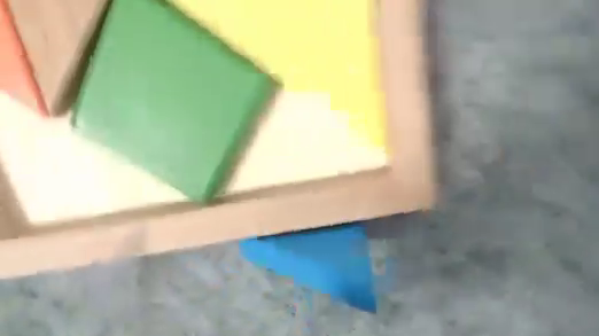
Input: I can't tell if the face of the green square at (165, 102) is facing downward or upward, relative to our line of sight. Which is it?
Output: Down.
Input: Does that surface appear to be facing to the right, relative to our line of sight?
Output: Nope.
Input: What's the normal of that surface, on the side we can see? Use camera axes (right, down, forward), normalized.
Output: (-0.14, 0.25, -0.96)
